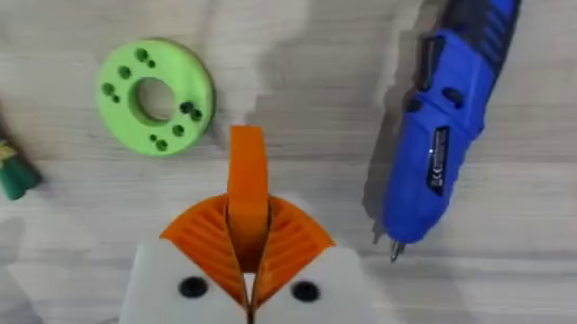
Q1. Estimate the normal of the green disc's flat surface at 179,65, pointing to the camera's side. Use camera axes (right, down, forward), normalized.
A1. (0.01, 0.35, -0.94)

